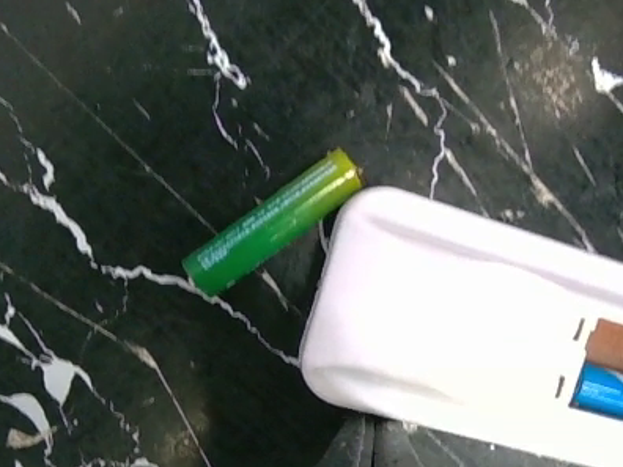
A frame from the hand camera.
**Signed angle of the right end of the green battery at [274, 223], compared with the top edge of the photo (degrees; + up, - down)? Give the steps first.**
Ends: right [355, 164]; left [193, 282]
Result: 36

